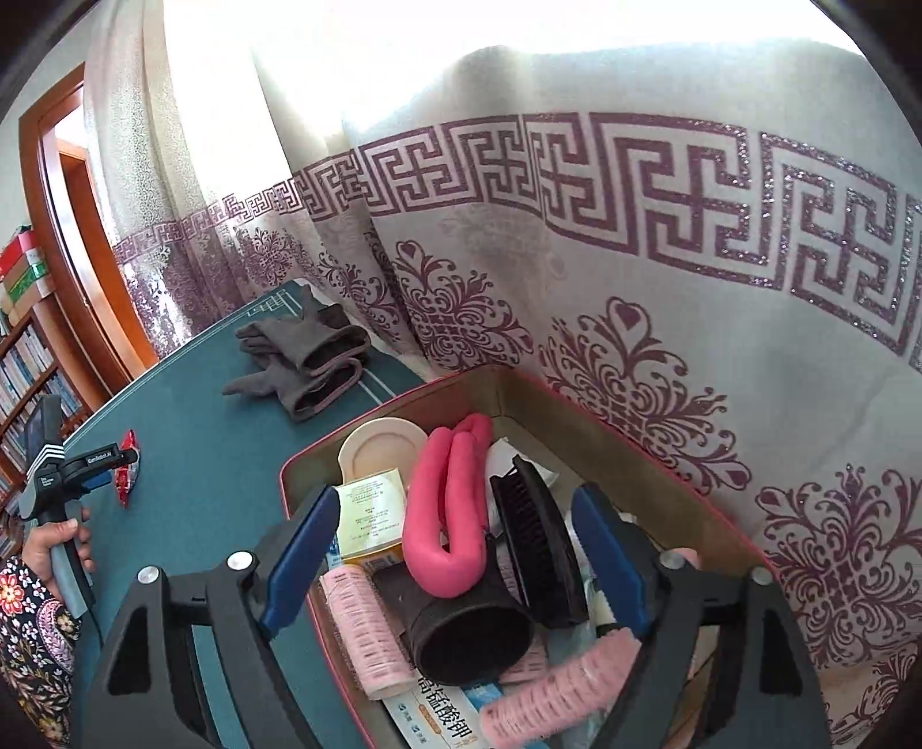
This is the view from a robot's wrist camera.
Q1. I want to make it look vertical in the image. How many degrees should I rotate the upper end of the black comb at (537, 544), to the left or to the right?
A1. turn it 16° right

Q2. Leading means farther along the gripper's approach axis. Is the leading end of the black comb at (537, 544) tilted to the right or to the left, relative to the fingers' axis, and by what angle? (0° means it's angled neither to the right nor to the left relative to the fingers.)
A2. 6° left

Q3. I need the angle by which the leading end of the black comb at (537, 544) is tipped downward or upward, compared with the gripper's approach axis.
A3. 20° up

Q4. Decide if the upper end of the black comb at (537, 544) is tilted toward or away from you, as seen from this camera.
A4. away

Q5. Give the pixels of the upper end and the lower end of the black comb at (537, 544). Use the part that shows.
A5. (511, 457) and (561, 629)

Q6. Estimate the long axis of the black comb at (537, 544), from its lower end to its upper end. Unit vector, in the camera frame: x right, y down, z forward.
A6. (-0.12, -0.52, 0.85)

